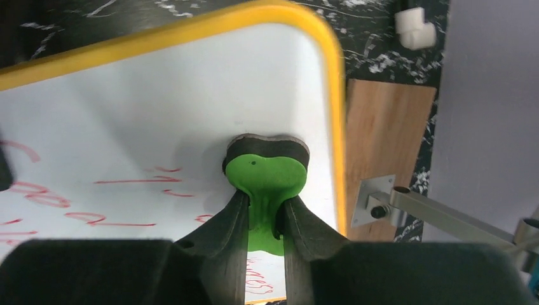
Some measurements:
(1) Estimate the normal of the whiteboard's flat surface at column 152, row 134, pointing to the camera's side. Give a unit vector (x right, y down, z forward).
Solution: (0.06, 0.75, -0.66)
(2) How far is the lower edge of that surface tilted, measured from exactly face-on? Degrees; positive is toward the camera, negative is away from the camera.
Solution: -46
